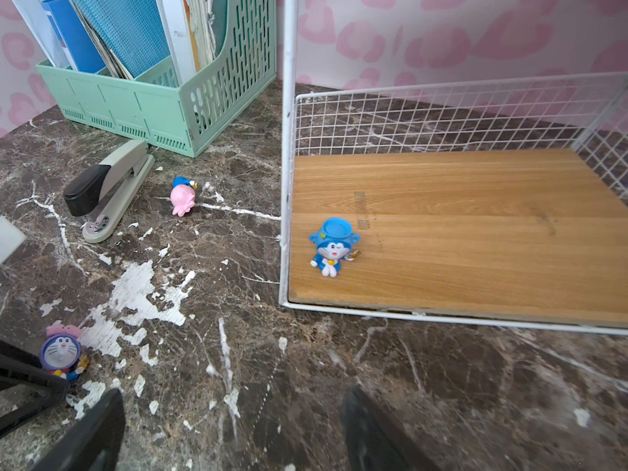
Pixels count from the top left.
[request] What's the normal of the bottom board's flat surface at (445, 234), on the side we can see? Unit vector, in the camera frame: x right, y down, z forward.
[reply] x=0.09, y=-0.65, z=-0.76
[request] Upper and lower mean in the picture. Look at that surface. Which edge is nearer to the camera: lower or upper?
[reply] Lower
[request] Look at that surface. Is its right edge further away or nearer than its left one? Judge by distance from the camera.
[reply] Further away
